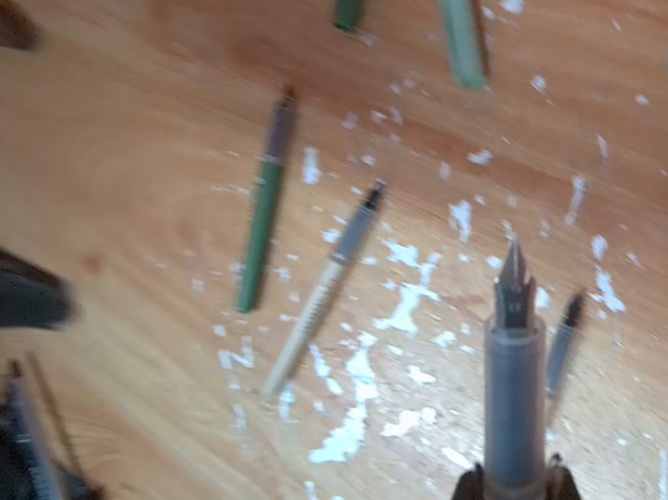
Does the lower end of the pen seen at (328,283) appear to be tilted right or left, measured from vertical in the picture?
Left.

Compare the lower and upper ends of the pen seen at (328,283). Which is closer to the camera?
Upper.

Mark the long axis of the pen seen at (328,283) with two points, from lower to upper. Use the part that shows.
(267,398) and (382,182)

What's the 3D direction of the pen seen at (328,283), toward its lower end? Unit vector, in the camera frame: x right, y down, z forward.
[-0.44, 0.84, 0.33]

